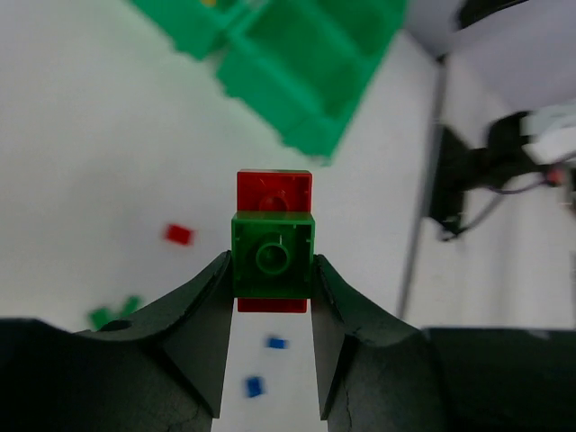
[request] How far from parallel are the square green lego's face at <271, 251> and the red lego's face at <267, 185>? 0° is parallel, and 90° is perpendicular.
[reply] 5°
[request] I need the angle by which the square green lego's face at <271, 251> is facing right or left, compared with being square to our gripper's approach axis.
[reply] right by 5°
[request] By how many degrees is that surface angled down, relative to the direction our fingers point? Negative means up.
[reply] -44
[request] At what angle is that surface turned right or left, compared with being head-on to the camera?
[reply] 0°
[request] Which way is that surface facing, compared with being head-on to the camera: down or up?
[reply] down
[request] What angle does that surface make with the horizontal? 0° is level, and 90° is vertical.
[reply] 35°
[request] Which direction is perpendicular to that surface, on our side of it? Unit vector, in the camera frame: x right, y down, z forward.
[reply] x=0.05, y=0.11, z=-0.99
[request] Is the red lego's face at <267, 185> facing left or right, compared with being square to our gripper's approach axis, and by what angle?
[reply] right by 8°
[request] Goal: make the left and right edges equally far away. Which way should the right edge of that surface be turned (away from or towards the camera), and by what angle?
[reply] turn it towards the camera by 3°
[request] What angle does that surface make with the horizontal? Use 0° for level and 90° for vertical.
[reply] 34°
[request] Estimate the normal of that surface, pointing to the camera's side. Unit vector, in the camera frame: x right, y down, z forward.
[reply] x=0.11, y=0.17, z=-0.98
